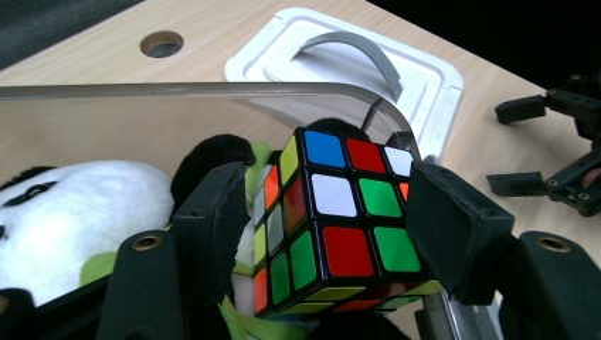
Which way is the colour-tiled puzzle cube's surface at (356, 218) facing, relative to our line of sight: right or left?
right
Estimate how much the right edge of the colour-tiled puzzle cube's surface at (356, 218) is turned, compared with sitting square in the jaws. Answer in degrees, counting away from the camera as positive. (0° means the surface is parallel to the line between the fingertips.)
19
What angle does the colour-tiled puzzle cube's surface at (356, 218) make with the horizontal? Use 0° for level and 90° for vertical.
18°
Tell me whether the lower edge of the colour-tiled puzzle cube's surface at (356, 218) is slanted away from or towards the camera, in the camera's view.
towards
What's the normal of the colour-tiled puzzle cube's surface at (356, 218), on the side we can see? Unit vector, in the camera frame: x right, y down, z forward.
[0.33, -0.61, -0.72]
